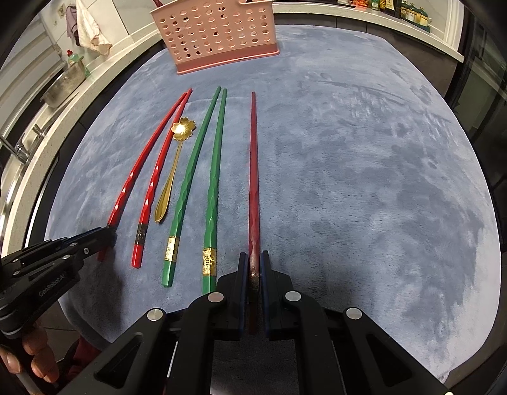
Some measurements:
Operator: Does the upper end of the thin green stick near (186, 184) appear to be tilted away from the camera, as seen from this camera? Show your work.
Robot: Ends: upper (219, 86); lower (166, 287)
Axis, lower to upper (right, down, forward): [0.08, -0.89, 0.45]
Result: Yes
